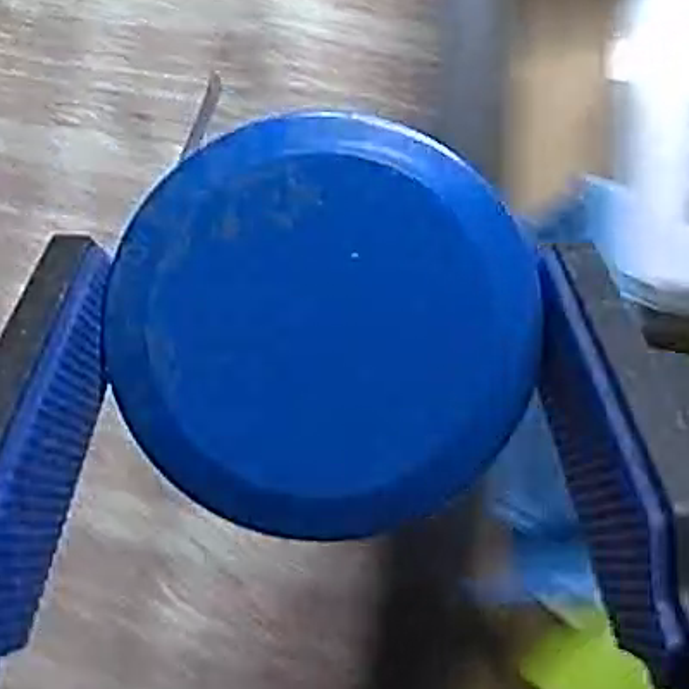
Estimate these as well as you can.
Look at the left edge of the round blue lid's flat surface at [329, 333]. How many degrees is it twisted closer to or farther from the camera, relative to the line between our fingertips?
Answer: 4° farther
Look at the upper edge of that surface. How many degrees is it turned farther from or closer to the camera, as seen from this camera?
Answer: 1° closer
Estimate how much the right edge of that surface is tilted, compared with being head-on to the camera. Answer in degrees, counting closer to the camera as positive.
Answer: 3
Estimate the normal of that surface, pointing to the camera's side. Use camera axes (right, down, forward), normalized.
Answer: [-0.04, 0.04, -1.00]
